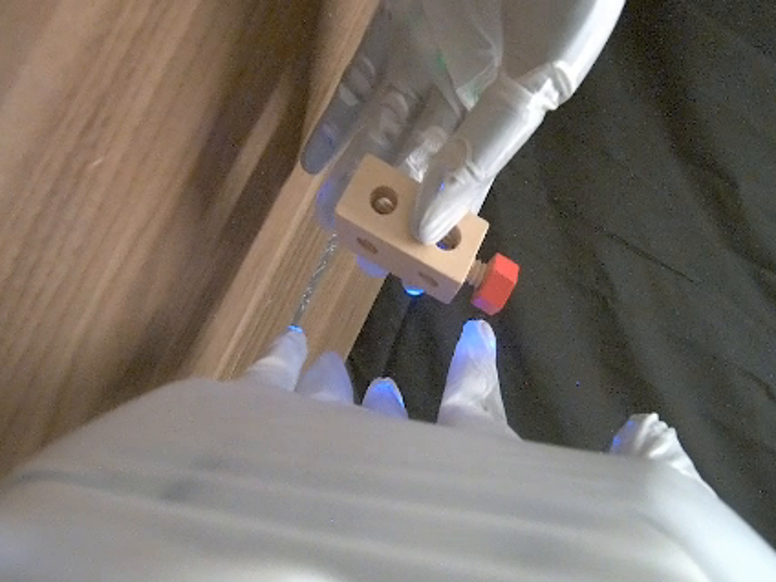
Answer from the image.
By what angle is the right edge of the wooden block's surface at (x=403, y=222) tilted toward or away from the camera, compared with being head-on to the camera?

4° away

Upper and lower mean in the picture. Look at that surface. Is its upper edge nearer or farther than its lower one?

Farther

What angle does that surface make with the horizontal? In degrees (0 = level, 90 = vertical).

86°

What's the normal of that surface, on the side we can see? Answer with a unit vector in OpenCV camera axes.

[0.02, -0.33, -0.94]

